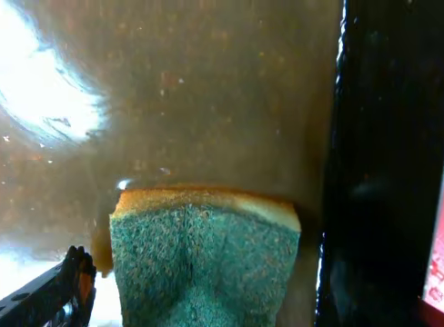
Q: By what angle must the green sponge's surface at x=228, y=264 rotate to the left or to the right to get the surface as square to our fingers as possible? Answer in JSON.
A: {"turn": "right", "degrees": 3}
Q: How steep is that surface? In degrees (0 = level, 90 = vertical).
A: 8 degrees
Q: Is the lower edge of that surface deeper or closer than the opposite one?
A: deeper
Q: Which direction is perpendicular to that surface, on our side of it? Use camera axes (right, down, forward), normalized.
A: [-0.02, 0.25, -0.97]
